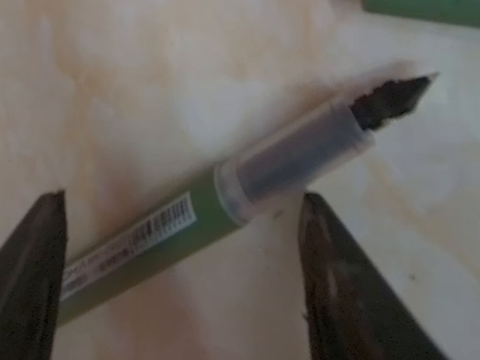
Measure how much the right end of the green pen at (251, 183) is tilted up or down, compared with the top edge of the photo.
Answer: up by 31 deg
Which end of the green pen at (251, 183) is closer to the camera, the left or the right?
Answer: the right end
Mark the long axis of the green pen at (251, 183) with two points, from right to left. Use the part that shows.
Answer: (434, 72) and (53, 301)
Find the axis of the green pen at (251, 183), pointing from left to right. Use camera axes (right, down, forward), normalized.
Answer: (0.82, -0.44, -0.36)
